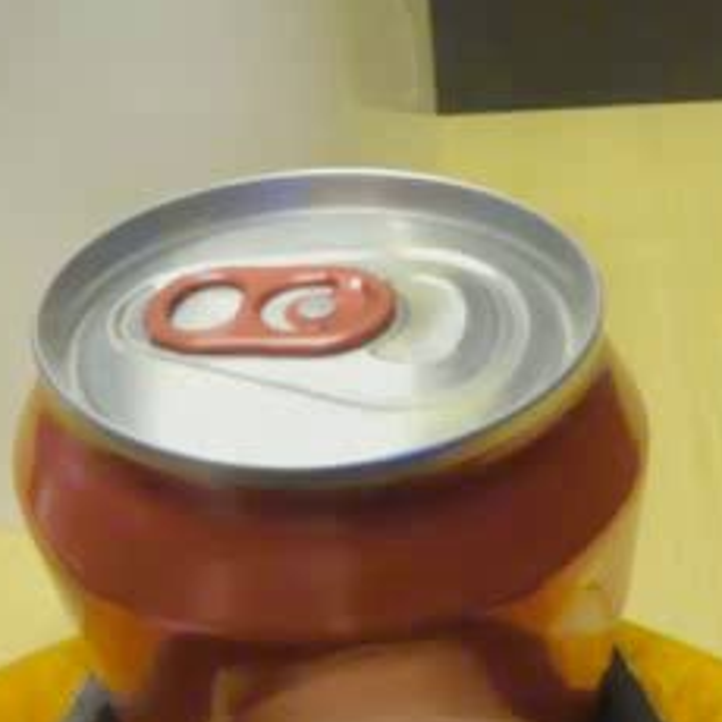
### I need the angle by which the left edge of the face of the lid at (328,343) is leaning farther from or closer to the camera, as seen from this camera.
Farther from the camera by 8°.

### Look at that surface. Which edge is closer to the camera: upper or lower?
The lower edge.

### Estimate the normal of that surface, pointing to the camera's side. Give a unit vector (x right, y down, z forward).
x=-0.07, y=-0.71, z=-0.70

